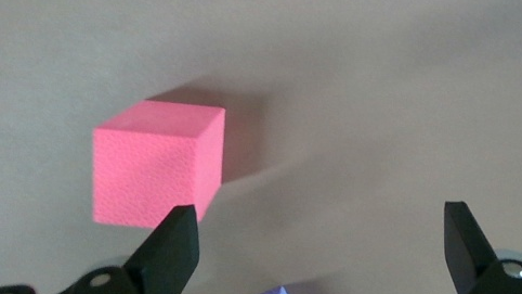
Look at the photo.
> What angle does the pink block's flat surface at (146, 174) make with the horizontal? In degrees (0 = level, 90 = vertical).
0°
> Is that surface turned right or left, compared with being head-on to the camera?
left
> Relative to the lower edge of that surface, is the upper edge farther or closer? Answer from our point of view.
closer
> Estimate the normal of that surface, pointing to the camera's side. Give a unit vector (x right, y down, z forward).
(-0.19, 0.36, -0.91)
